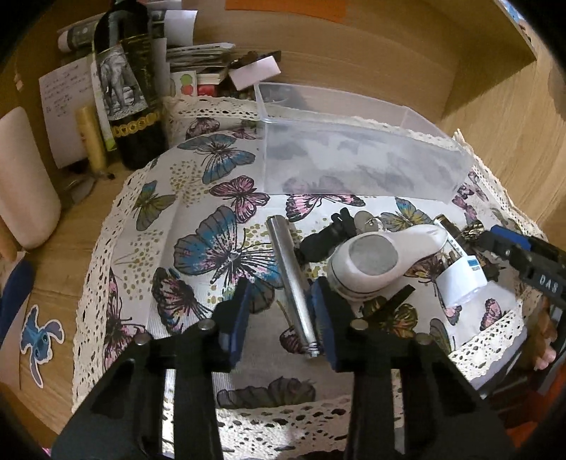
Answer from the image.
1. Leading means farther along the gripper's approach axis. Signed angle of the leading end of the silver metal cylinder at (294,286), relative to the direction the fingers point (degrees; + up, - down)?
35
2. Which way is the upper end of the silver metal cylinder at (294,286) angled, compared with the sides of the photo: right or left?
left
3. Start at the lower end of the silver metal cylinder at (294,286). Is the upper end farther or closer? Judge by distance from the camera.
farther
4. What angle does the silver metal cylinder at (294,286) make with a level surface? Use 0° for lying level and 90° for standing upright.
1 degree
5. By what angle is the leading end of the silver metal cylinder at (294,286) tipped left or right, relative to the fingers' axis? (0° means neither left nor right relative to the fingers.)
14 degrees left
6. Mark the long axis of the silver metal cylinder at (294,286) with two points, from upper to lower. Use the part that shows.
(275,215) and (312,357)
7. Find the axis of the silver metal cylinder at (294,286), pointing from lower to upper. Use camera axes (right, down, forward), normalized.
x=-0.21, y=-0.76, z=0.61
